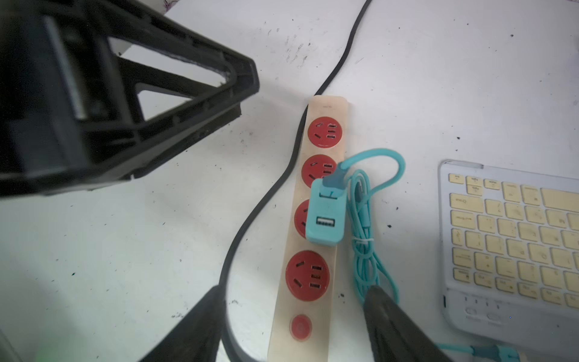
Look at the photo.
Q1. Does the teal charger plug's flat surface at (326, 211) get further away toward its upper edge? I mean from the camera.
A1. Yes.

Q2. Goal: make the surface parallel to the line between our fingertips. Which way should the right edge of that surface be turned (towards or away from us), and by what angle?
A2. Turn it away from us by 4°.

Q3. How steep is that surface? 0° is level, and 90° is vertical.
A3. 2°.

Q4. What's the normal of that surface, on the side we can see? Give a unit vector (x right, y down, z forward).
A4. [-0.08, -0.38, -0.92]

